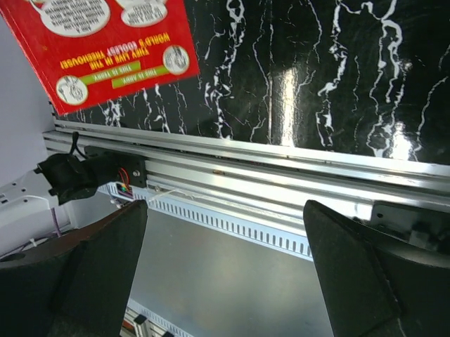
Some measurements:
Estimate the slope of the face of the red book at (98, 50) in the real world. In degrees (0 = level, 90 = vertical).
52°.
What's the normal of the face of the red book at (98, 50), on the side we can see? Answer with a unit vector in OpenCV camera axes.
(0.32, 0.45, -0.83)
